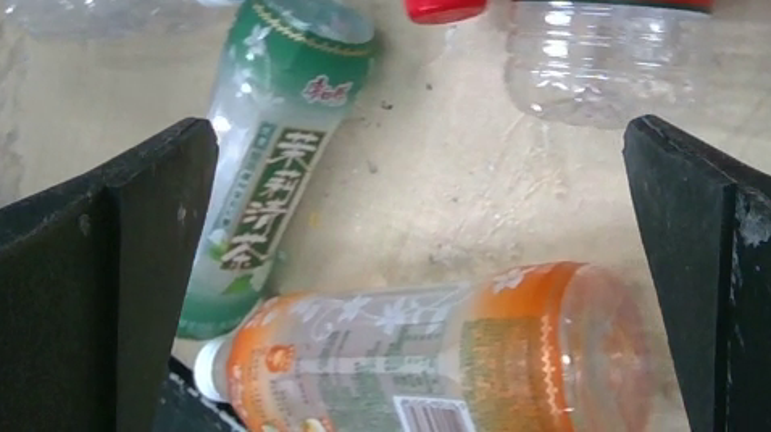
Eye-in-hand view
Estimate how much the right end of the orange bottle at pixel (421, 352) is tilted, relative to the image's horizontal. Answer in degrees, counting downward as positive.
-4
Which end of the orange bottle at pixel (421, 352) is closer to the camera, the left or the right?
Right
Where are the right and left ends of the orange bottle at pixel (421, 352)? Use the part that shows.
(644, 337) and (195, 365)
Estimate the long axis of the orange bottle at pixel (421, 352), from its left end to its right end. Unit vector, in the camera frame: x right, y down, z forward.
x=0.73, y=-0.15, z=-0.67
